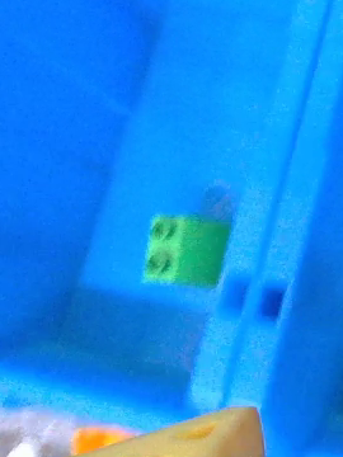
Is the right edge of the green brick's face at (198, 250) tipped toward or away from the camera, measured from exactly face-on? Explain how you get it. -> Normal (right, down, forward): x=0.71, y=0.10, z=-0.70
Result: away
